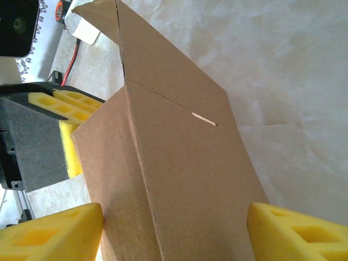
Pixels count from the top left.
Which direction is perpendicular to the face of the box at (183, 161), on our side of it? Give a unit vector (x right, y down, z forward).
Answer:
[0.78, -0.39, -0.49]
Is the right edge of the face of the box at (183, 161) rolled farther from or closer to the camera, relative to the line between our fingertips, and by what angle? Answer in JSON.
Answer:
{"direction": "farther", "degrees": 51}
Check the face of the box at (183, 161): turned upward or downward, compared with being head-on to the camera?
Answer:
up
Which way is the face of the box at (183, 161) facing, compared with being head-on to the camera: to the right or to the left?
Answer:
right
